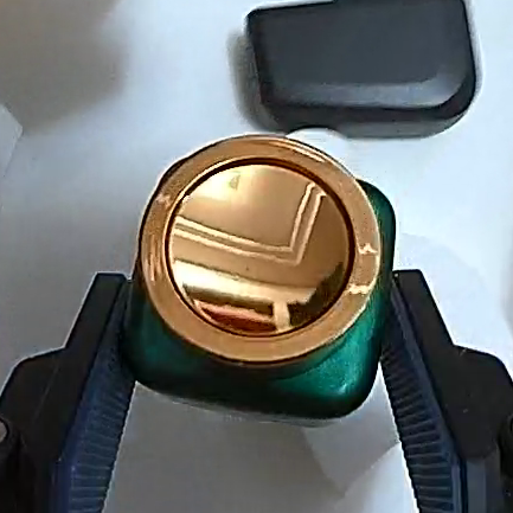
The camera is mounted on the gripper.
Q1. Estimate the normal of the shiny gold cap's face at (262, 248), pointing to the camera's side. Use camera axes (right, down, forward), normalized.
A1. x=0.01, y=-0.15, z=-0.99

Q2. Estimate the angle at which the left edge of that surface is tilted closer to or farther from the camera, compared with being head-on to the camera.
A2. 1 deg closer.

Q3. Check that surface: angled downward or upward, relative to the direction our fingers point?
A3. Up.

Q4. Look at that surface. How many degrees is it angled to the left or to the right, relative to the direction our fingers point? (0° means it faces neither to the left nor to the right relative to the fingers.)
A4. 1 deg right.

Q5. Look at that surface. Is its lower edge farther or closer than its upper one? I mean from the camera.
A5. Closer.

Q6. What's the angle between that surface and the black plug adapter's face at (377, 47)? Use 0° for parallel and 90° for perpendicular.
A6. 7 deg.

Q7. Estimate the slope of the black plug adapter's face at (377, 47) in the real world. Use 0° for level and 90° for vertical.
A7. 7 deg.

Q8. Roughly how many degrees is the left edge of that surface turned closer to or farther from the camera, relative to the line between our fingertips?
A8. 1 deg farther.

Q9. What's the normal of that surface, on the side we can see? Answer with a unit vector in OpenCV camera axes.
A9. x=-0.01, y=-0.03, z=-1.00

